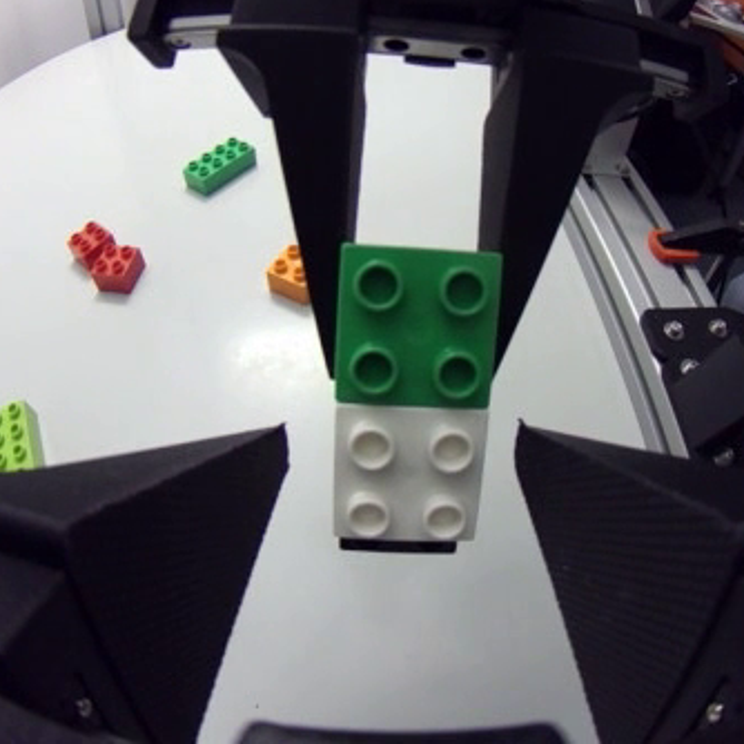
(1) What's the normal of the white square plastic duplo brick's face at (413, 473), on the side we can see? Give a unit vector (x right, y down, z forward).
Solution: (0.00, 0.17, -0.99)
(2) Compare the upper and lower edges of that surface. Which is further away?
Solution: the lower edge
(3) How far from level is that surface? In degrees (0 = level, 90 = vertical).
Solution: 42 deg
